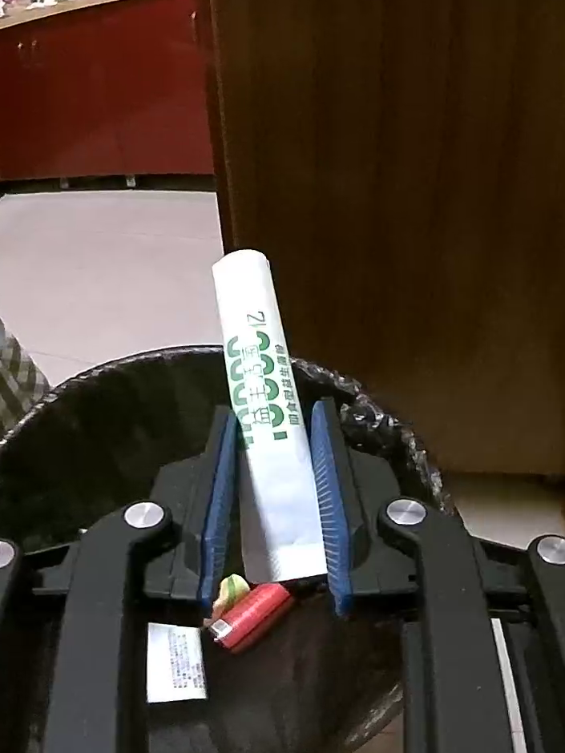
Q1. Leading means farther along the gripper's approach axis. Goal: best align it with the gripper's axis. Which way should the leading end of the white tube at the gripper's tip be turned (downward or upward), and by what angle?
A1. turn it downward by 38 degrees

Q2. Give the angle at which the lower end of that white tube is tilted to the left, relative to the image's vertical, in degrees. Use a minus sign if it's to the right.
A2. -11

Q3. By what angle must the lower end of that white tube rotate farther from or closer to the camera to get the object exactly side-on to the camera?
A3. turn it farther from the camera by 27 degrees

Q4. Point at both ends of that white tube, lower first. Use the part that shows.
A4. (302, 577) and (240, 249)

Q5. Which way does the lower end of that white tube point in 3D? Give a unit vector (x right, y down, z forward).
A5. (0.18, 0.87, -0.47)

